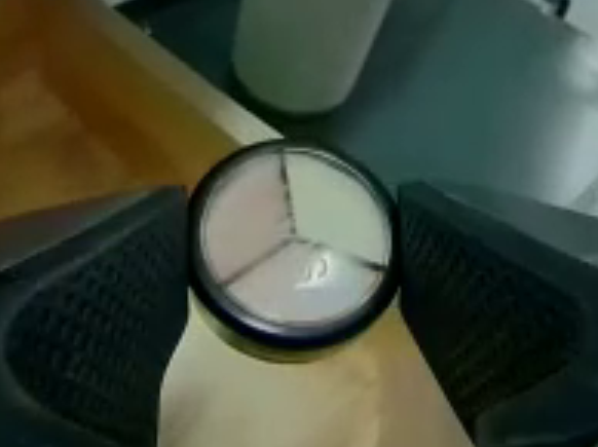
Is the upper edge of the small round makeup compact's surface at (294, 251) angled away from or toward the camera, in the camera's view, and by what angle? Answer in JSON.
{"direction": "away", "degrees": 8}
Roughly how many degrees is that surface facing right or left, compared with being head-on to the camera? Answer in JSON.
{"direction": "right", "degrees": 7}
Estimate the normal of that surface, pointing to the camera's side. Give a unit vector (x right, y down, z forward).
(0.13, -0.18, -0.97)
